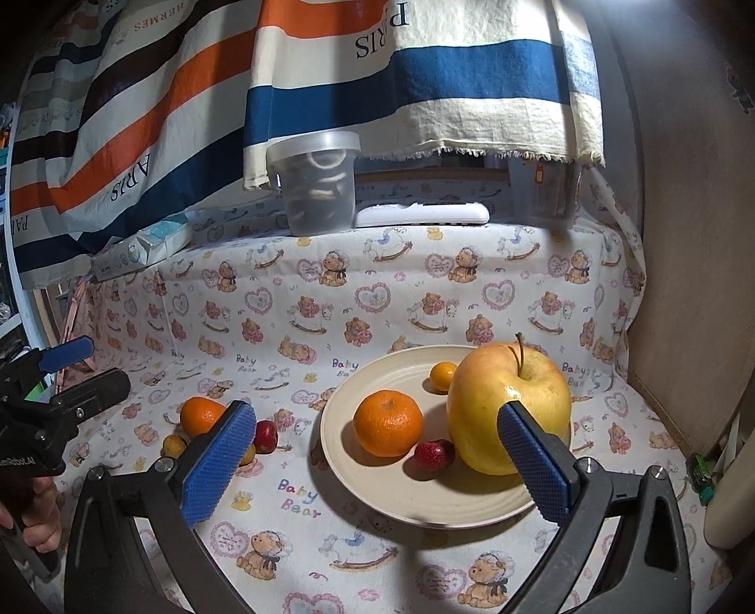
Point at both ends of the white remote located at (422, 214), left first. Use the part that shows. (354, 218) and (489, 214)
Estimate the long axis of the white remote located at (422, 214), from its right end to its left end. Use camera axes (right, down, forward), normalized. (-0.96, -0.02, 0.28)
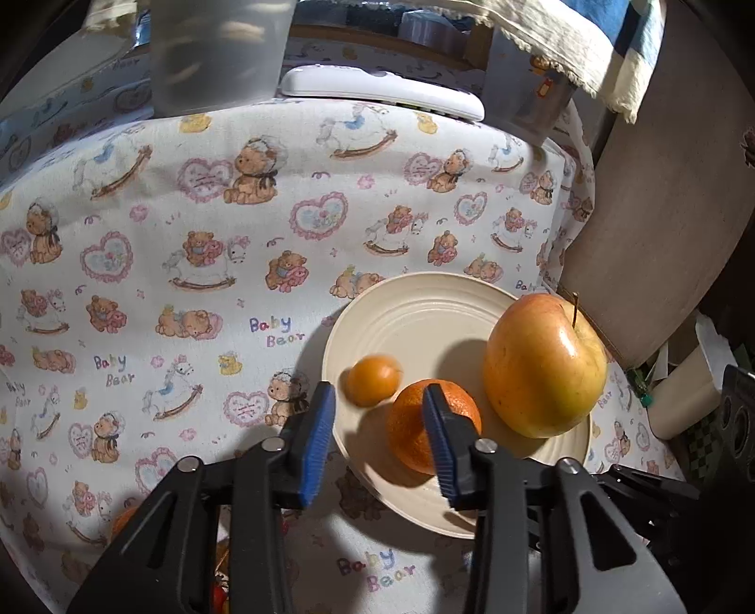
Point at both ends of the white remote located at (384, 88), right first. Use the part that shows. (485, 114) and (279, 80)
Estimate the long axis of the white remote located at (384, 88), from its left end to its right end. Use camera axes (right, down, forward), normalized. (0.94, -0.08, 0.33)
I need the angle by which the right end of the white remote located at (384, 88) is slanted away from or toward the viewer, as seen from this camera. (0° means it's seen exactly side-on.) Away by 21°
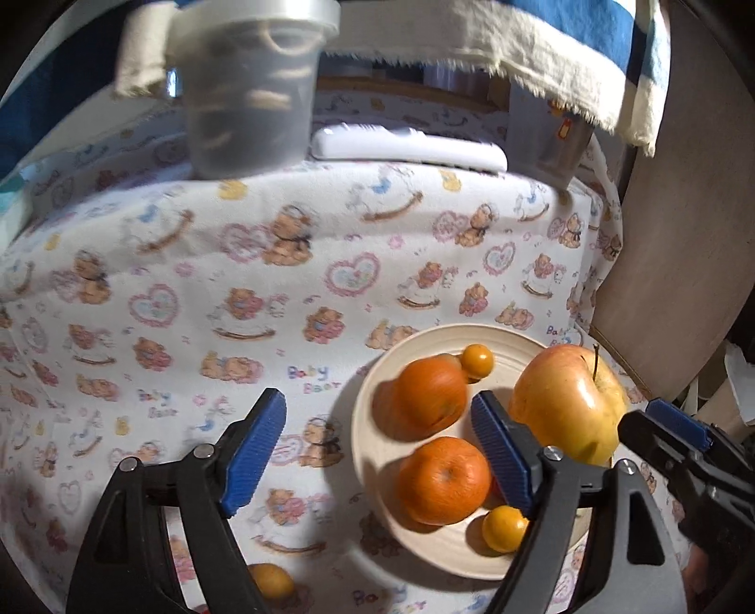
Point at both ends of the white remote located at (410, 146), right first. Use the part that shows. (507, 165) and (311, 141)
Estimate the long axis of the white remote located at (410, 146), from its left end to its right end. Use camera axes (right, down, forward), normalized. (0.98, -0.03, 0.20)
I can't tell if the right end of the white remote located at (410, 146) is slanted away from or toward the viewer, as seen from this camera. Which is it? Away
